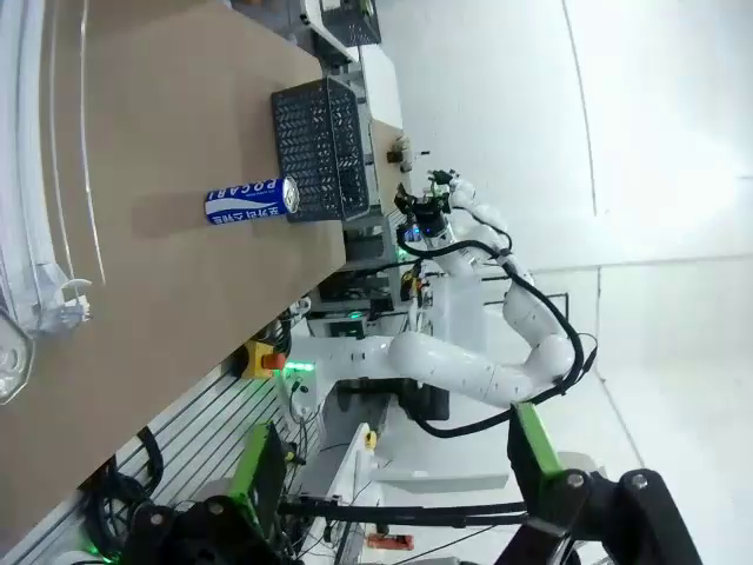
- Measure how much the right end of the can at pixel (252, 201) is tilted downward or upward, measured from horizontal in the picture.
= up by 8°
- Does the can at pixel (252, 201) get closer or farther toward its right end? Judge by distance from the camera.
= closer
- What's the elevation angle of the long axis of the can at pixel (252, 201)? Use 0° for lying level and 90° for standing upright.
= 87°
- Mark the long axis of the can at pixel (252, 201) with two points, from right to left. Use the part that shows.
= (298, 195) and (205, 208)
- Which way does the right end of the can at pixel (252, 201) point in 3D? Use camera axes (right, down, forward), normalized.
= x=0.97, y=-0.03, z=-0.25
